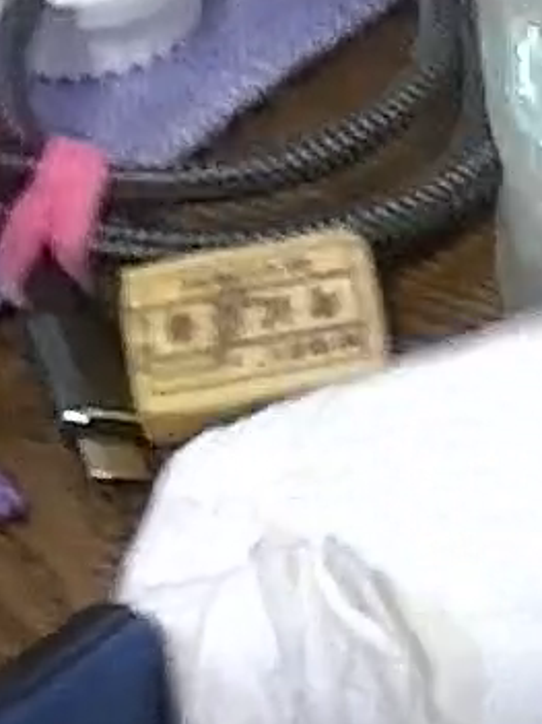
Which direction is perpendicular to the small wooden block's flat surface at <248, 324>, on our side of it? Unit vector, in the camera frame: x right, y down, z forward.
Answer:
[-0.11, -0.38, -0.92]
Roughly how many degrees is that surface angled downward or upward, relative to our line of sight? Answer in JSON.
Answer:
{"direction": "up", "degrees": 24}
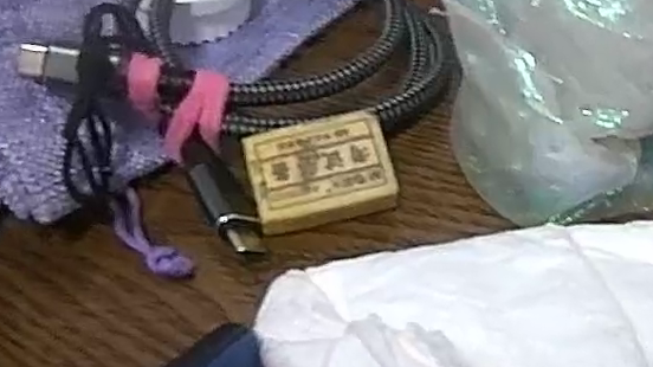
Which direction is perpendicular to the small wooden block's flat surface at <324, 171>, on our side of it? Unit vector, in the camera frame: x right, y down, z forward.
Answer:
[0.04, -0.31, -0.95]
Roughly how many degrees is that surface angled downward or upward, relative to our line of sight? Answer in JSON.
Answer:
{"direction": "up", "degrees": 19}
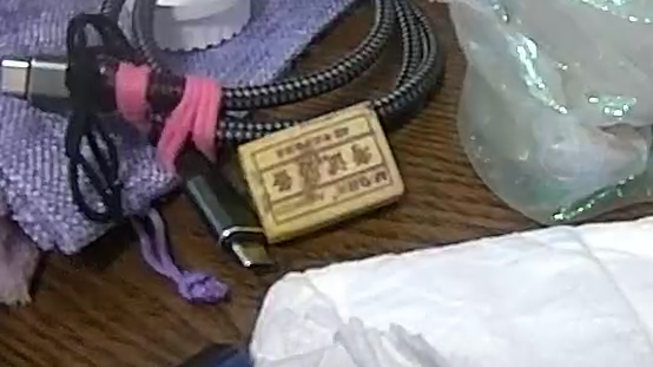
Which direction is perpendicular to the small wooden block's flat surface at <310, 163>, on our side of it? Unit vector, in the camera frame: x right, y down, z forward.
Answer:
[0.05, -0.23, -0.97]
